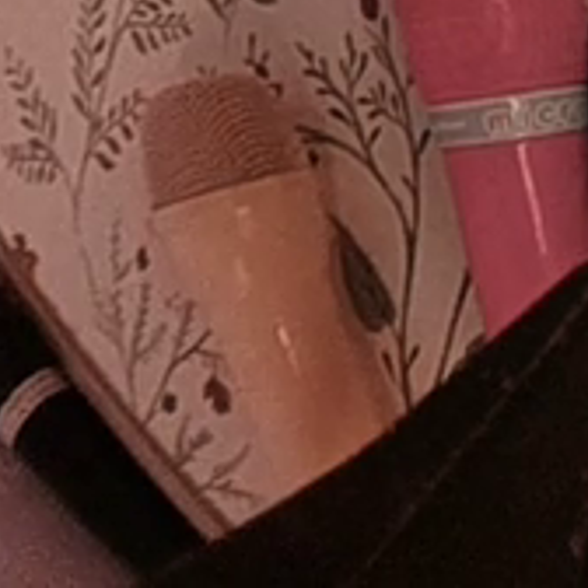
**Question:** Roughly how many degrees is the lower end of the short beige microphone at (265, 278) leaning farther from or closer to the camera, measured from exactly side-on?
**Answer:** 7° farther.

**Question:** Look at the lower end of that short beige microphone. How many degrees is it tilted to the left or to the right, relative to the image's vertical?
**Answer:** 23° right.

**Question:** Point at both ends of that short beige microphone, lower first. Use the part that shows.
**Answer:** (355, 470) and (192, 81)

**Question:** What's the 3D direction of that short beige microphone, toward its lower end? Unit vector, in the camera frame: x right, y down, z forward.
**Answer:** (0.37, 0.92, 0.14)

